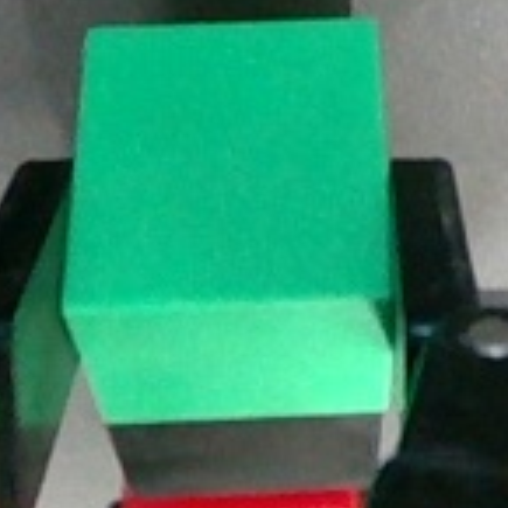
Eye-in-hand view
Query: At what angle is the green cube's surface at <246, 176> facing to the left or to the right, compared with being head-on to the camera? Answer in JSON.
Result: {"direction": "left", "degrees": 3}
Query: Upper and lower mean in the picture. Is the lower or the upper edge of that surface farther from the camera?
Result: the upper edge
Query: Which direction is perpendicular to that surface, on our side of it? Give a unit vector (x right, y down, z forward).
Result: (-0.04, -0.45, -0.89)
